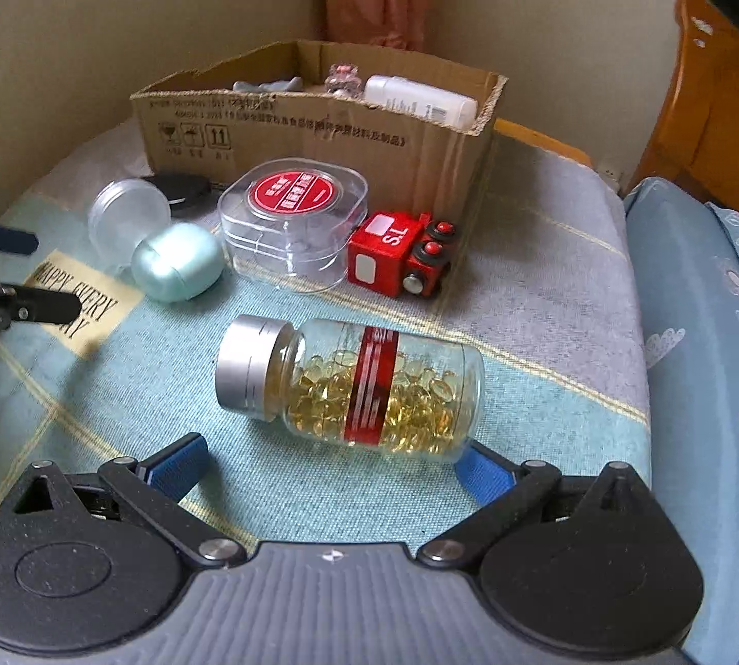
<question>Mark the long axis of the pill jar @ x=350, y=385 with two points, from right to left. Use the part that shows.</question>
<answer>x=482, y=415 and x=218, y=353</answer>
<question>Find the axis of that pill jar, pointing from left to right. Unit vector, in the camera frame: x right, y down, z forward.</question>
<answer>x=0.97, y=0.21, z=-0.10</answer>
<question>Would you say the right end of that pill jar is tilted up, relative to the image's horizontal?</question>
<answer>no</answer>
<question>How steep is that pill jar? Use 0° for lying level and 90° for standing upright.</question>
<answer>3 deg</answer>
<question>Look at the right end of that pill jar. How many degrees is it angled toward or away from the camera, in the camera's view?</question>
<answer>7 deg toward the camera</answer>
